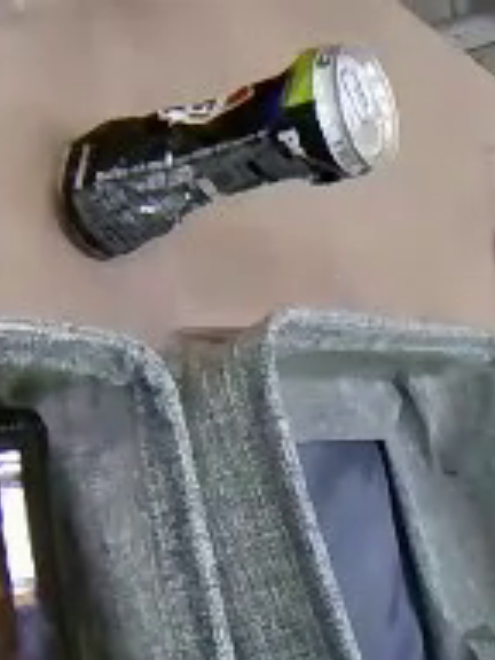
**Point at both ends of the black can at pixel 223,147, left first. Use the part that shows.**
58,209 and 392,94

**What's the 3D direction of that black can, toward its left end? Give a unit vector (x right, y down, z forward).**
[-0.86, 0.23, 0.45]

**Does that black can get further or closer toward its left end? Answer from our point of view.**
further

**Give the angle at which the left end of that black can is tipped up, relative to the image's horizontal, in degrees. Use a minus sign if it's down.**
-19

